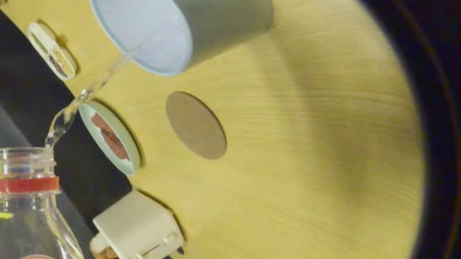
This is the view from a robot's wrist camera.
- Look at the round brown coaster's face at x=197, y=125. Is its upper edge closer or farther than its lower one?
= closer
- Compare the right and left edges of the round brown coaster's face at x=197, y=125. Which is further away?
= left
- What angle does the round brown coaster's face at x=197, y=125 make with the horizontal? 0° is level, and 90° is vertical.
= 1°
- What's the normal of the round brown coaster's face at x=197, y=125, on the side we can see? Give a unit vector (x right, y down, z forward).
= x=-0.64, y=0.48, z=-0.60
